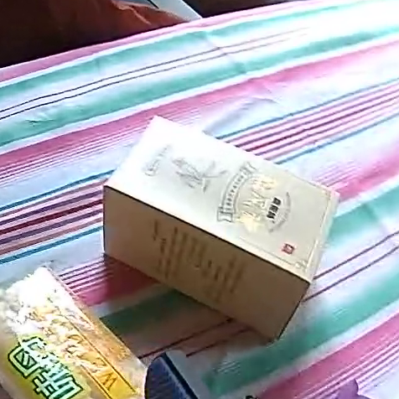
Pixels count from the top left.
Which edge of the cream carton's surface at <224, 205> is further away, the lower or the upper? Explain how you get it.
Normal (right, down, forward): [0.12, -0.62, -0.78]
Result: upper
